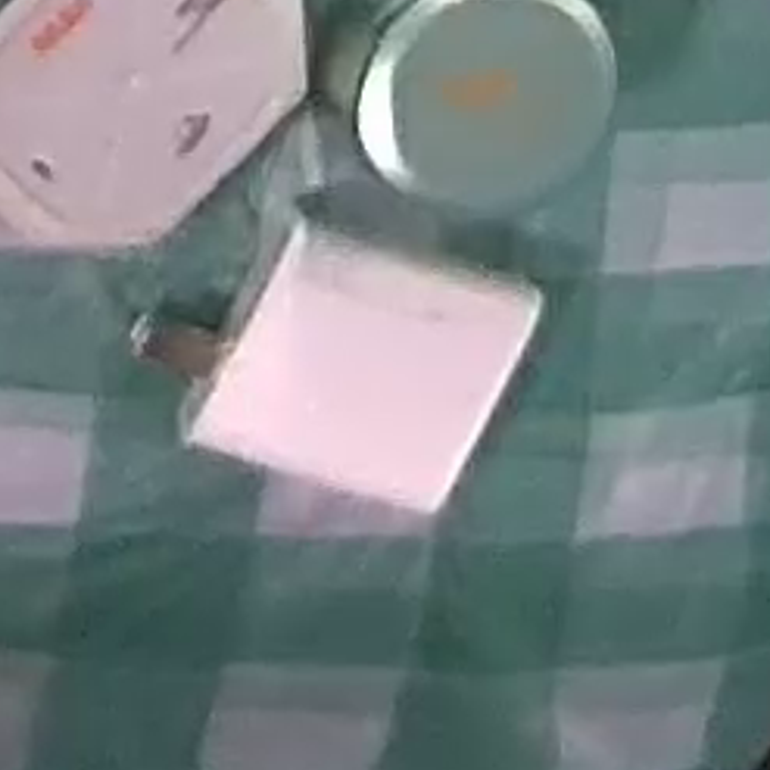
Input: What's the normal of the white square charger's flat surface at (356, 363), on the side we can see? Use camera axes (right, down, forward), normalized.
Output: x=0.18, y=0.25, z=-0.95
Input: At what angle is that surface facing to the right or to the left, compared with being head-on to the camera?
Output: 10° right
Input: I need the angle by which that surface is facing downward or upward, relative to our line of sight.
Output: 14° down
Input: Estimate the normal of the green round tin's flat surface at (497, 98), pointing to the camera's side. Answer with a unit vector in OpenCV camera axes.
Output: x=0.18, y=0.29, z=-0.94
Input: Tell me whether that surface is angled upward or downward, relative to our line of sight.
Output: down
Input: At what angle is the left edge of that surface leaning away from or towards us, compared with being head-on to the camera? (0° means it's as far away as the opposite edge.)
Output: 14° towards
